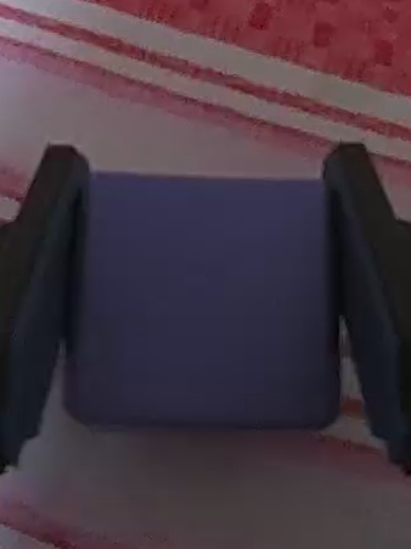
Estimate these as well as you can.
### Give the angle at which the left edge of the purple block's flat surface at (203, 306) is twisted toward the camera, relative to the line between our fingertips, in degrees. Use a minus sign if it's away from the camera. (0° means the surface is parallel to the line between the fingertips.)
-2

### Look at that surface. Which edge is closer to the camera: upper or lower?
Lower.

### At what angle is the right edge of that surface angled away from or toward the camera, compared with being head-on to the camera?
Toward by 1°.

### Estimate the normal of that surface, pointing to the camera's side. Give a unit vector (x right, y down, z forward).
[-0.02, -0.22, -0.98]

